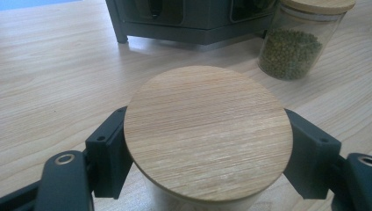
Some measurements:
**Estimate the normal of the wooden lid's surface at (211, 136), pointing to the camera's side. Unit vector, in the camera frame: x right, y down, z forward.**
x=0.02, y=-0.65, z=-0.76

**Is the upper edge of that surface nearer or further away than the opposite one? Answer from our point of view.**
Further away.

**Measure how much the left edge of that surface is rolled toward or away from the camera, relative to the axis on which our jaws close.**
1 deg toward.

